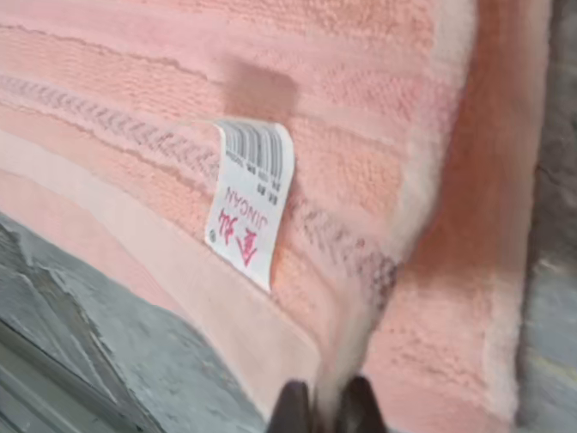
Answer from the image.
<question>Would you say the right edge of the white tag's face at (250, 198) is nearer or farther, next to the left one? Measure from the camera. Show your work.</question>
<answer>Normal (right, down, forward): (-0.58, 0.42, -0.70)
Result: Nearer</answer>
